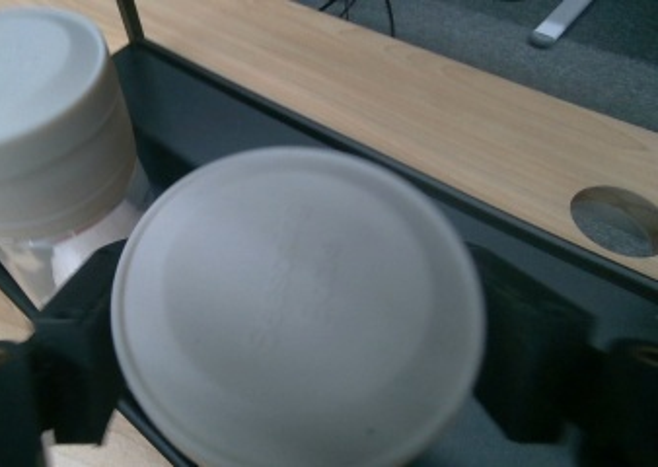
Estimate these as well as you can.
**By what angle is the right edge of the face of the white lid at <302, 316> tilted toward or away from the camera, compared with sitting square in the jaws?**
3 degrees toward the camera.

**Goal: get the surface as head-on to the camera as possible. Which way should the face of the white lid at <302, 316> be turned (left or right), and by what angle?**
Turn it 5 degrees left.

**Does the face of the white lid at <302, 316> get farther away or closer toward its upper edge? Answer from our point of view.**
Farther away.

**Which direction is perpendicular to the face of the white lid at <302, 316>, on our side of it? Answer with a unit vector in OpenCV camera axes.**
[0.12, -0.53, -0.84]

